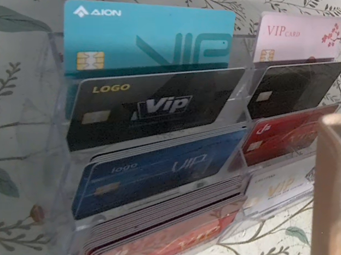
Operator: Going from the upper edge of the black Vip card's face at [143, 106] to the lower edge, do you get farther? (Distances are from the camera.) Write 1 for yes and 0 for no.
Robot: 1
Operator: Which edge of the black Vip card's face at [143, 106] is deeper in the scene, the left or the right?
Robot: right
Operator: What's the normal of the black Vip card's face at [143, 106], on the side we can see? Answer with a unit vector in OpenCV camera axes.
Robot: [0.37, 0.79, -0.48]
